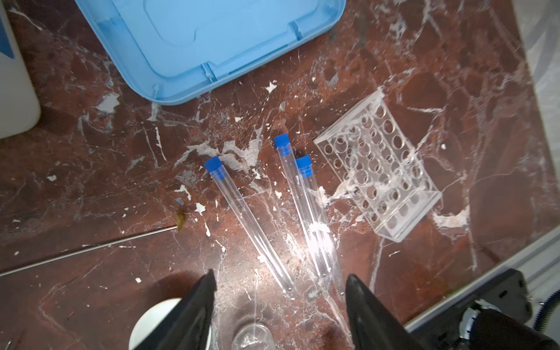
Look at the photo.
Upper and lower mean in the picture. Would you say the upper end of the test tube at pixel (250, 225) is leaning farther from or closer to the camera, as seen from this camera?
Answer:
Closer.
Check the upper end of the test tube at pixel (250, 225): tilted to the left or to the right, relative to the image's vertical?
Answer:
Left.
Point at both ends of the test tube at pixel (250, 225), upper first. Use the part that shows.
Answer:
(210, 159) and (295, 297)
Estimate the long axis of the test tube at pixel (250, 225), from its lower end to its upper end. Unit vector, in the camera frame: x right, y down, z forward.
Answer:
(-0.52, -0.85, -0.12)
